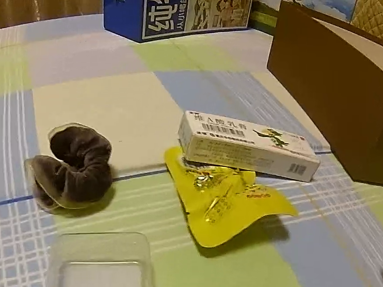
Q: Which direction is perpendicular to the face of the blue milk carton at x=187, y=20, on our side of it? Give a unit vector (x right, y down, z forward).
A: x=0.69, y=0.54, z=-0.48
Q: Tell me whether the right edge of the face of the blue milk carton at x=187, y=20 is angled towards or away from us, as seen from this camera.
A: away from us
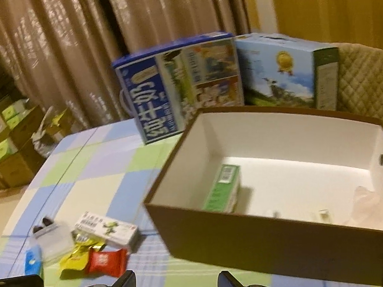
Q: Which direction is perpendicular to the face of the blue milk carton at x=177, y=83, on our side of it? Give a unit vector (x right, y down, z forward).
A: x=0.25, y=0.49, z=-0.84
